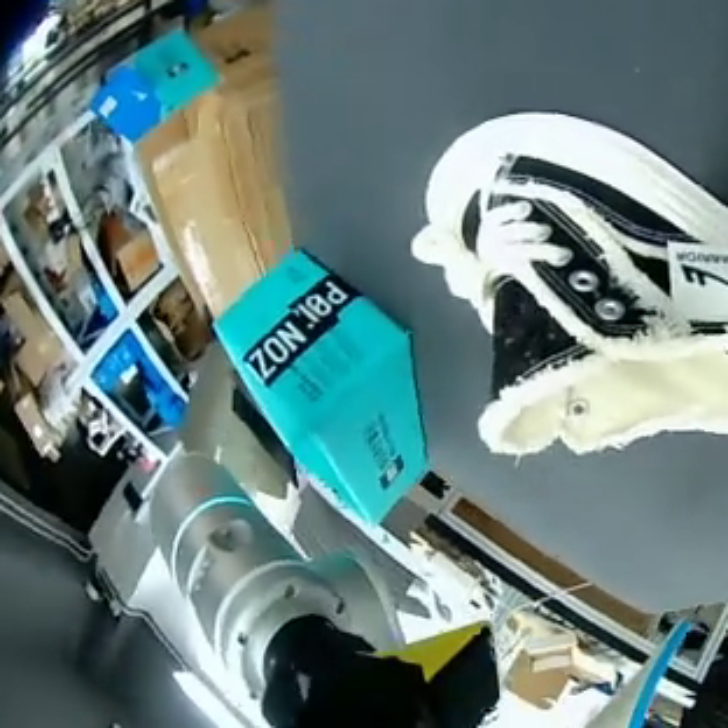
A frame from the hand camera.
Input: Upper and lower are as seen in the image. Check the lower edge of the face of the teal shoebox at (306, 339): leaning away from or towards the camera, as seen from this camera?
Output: Towards
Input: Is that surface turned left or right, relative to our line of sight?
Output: Left
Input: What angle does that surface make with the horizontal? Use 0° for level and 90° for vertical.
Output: 89°
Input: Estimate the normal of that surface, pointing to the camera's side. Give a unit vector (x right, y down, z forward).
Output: (-0.15, -0.56, -0.82)
